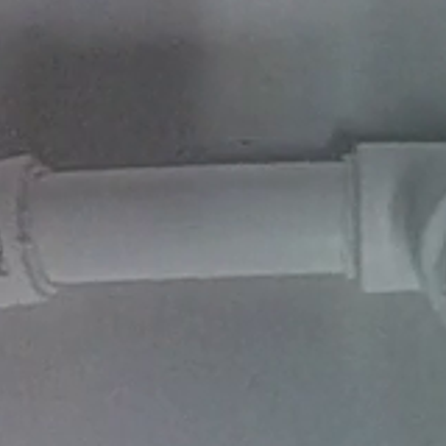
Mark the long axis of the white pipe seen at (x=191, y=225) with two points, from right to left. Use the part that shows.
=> (x=351, y=219) and (x=30, y=234)
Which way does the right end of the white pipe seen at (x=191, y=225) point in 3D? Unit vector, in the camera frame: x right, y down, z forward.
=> x=0.99, y=-0.03, z=-0.14
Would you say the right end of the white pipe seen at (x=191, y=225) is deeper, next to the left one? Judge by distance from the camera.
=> no
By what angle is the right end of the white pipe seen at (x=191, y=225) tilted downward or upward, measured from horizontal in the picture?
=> up by 3 degrees
